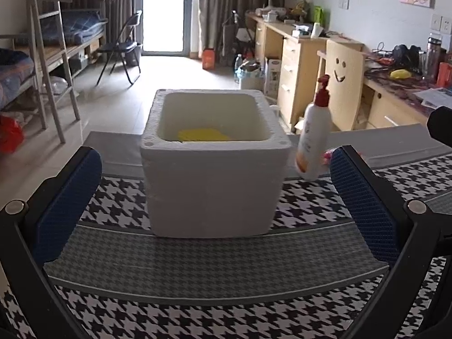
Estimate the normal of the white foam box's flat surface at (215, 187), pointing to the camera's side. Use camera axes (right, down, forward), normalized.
(0.11, 0.62, -0.77)
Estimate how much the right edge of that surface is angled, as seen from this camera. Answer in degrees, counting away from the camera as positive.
6
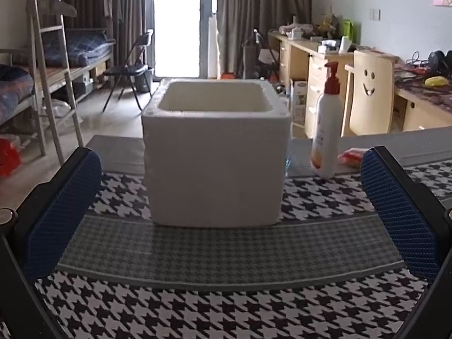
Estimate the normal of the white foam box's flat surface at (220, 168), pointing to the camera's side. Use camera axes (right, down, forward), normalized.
(0.05, 0.50, -0.86)
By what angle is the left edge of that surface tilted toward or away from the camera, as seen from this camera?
toward by 2 degrees
